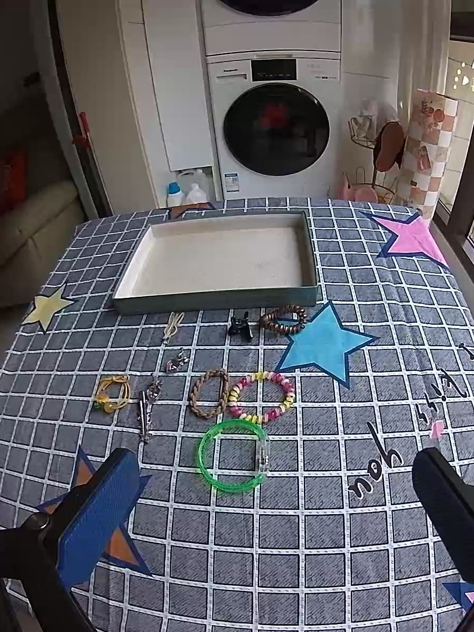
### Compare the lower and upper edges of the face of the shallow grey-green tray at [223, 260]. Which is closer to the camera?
Lower.

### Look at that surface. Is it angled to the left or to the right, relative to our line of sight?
Left.

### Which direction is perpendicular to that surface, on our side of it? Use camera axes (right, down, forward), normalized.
x=-0.13, y=-0.68, z=-0.72

